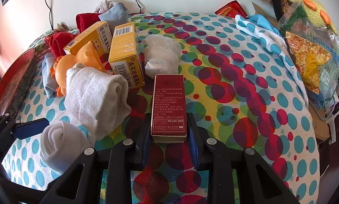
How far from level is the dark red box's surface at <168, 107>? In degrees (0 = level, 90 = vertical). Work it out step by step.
Normal (right, down, forward): x=-0.01, y=-0.49, z=-0.87
Up: x=-0.04, y=-0.52, z=-0.86
Result: 2 degrees.
